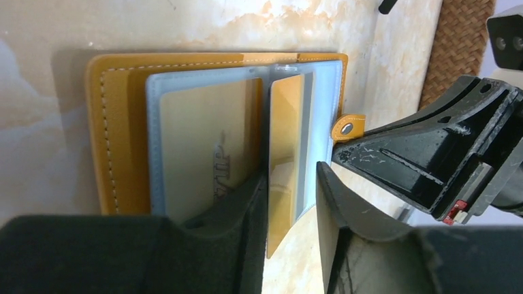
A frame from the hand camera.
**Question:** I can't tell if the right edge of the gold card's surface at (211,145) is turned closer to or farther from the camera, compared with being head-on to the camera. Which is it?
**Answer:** Farther

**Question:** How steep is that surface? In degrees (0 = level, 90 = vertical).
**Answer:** 3 degrees

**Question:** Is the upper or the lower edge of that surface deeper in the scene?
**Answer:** Lower

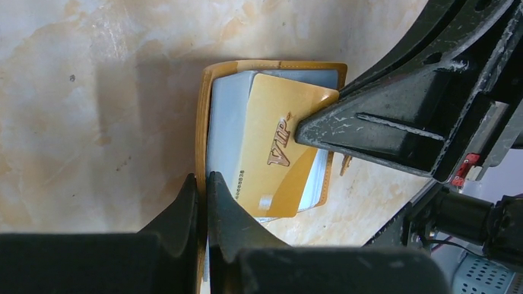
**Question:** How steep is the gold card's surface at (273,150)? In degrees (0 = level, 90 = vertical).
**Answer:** 14 degrees

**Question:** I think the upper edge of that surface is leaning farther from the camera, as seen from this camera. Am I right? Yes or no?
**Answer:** No

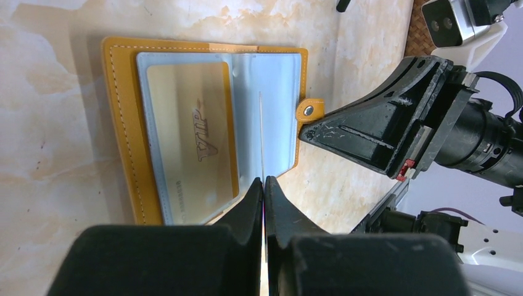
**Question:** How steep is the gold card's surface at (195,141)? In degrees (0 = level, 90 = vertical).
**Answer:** 1 degree

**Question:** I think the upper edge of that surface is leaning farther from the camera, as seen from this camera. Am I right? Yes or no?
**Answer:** No

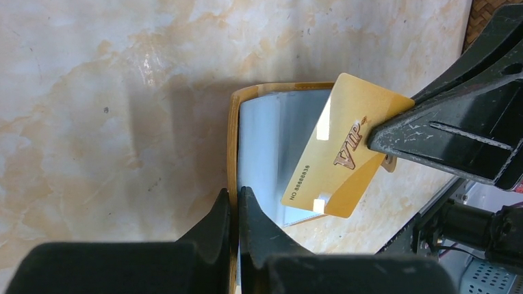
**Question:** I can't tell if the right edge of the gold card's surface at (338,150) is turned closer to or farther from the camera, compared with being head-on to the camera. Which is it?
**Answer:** Farther

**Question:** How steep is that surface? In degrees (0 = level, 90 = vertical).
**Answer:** 31 degrees

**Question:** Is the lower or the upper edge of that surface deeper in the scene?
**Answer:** Lower

